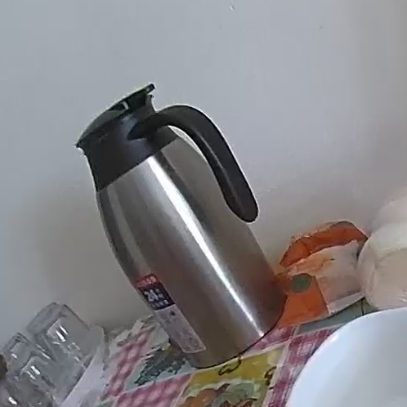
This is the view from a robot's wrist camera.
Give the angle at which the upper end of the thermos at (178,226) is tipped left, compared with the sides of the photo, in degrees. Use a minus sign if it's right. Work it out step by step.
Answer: Ends: upper (126,95); lower (241,355)
Result: 24
